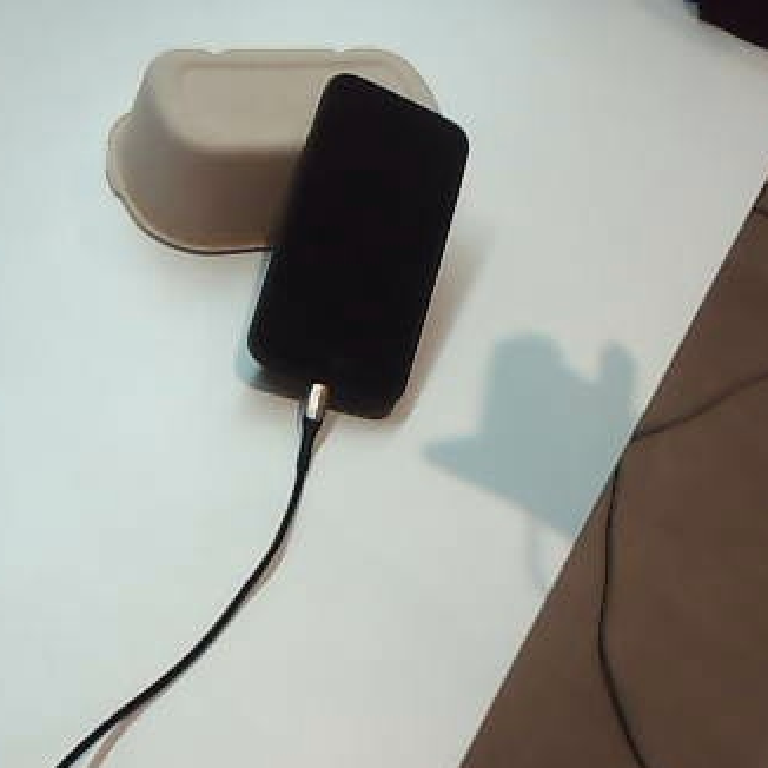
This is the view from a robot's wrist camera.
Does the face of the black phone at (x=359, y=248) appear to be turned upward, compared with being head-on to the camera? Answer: Yes.
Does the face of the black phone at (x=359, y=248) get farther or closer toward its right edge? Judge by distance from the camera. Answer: Farther.
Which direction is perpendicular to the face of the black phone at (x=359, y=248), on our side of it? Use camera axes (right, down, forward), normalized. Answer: [0.38, -0.30, -0.87]
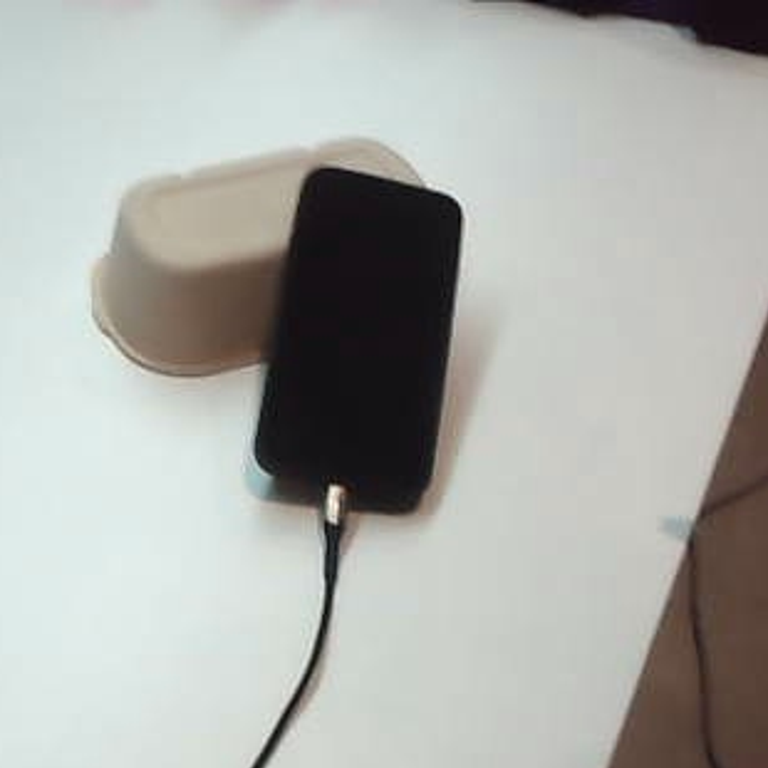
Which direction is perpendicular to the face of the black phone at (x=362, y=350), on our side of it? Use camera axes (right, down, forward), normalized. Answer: [0.31, -0.45, -0.84]
